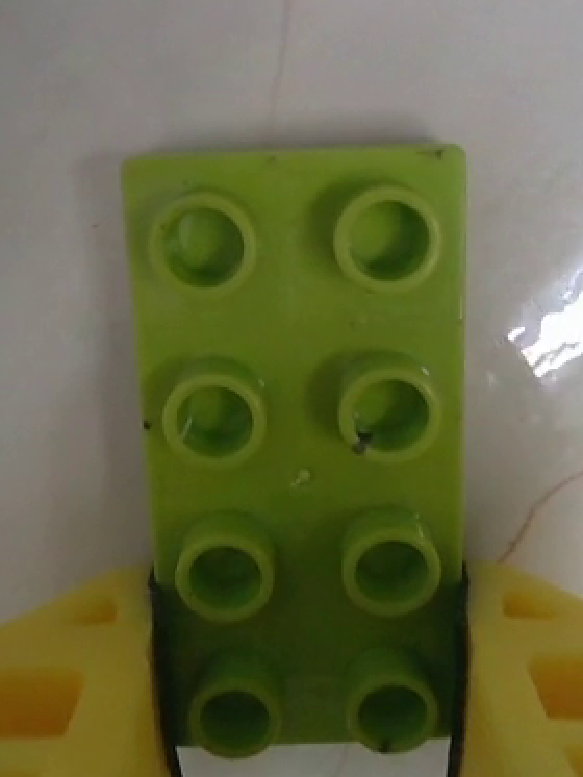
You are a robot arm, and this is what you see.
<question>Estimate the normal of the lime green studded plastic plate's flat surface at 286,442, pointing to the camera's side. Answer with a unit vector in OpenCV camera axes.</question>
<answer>[0.00, 0.28, -0.96]</answer>
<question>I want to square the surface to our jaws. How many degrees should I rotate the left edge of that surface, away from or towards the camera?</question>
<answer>turn it away from the camera by 1°</answer>
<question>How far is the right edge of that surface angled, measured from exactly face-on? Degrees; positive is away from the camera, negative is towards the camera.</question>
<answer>0</answer>
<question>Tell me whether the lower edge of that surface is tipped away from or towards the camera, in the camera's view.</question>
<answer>away</answer>
